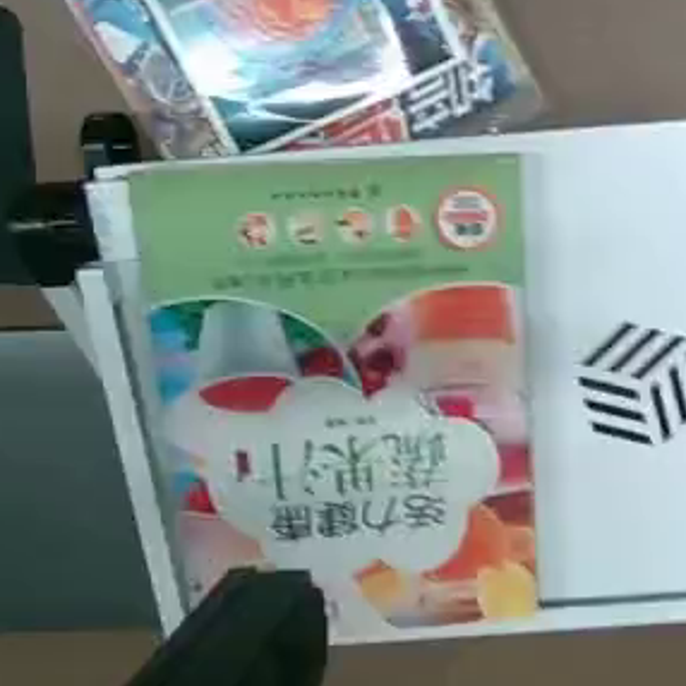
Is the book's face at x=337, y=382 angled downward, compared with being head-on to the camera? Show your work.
Normal (right, down, forward): (-0.21, 0.33, -0.92)
Result: Yes.
